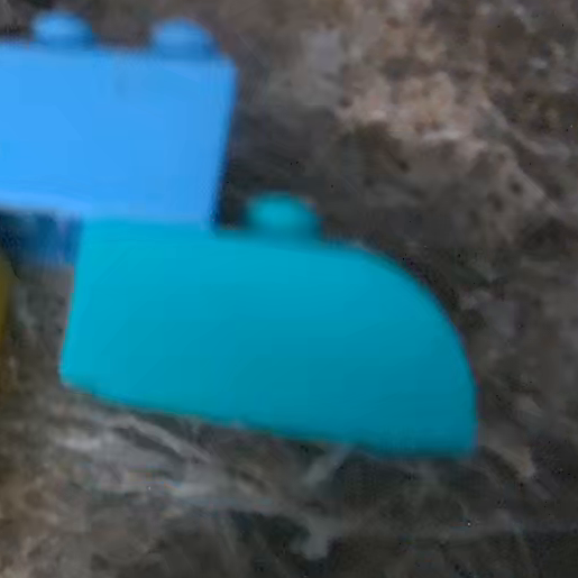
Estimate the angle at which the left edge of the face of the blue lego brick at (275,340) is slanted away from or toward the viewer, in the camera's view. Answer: 6° toward
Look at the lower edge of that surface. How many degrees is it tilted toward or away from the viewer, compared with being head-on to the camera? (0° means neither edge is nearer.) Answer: 5° toward
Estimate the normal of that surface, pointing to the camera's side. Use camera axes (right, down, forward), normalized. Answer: x=0.12, y=-0.14, z=-0.98
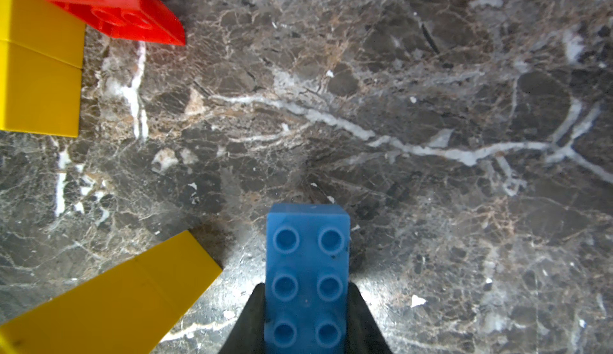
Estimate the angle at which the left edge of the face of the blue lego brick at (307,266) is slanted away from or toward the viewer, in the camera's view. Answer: 2° toward
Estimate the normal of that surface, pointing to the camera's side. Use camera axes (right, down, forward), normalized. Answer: x=0.02, y=0.05, z=-1.00
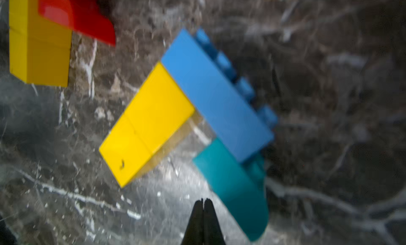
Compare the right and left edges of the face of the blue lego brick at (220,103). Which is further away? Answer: Left
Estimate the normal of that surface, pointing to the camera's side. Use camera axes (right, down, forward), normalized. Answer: x=-0.31, y=0.08, z=-0.95
